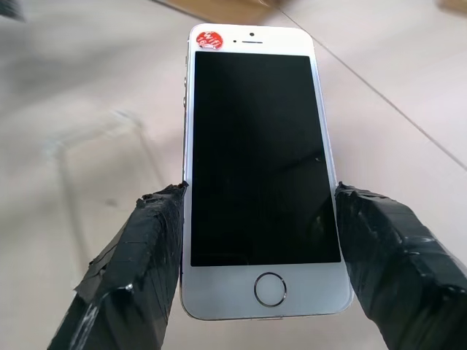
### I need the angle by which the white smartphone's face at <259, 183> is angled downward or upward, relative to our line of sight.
21° up.

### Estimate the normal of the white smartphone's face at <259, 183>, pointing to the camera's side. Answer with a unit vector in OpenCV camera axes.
x=0.05, y=-0.39, z=-0.92

